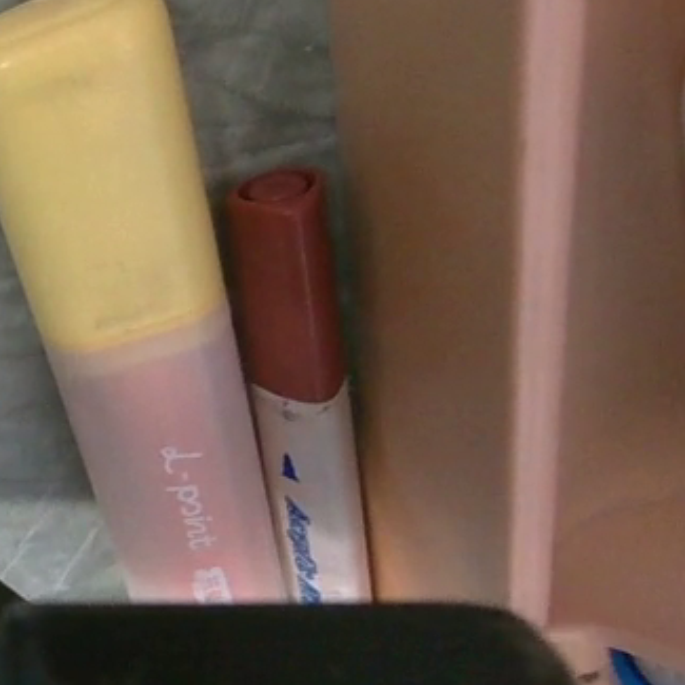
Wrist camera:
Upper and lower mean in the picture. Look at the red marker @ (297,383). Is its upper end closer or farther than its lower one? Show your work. Ends: upper (264,173); lower (330,601)
Axis, lower to upper (right, down, forward): x=-0.10, y=-0.83, z=-0.55
Result: closer
